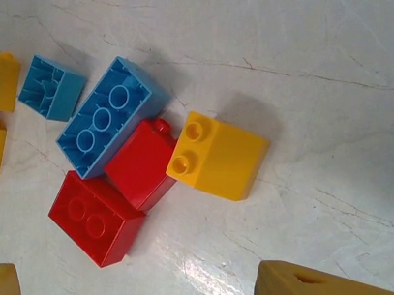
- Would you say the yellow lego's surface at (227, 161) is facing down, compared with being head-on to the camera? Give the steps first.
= Normal (right, down, forward): x=0.33, y=0.22, z=-0.92
Result: Yes
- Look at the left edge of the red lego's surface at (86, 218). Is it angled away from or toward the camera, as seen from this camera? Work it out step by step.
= Normal (right, down, forward): x=-0.37, y=-0.06, z=-0.93
Result: Away
